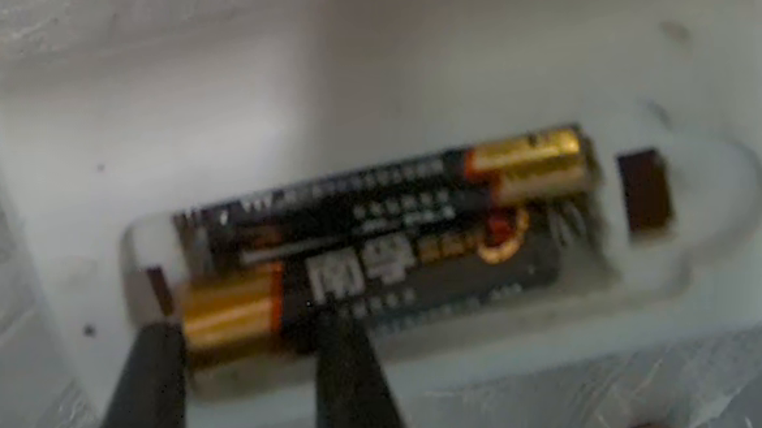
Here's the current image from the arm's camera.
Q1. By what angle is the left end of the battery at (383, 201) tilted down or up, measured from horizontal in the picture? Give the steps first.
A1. Ends: left (180, 250); right (590, 150)
Result: down by 14°

